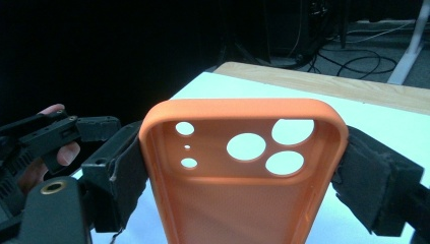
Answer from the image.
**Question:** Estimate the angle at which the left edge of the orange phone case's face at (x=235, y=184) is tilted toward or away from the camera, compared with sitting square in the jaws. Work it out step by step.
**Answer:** Normal (right, down, forward): (-0.05, 0.45, -0.89)
Line between the fingertips: (1.00, 0.01, 0.01)
Result: Away by 3 degrees

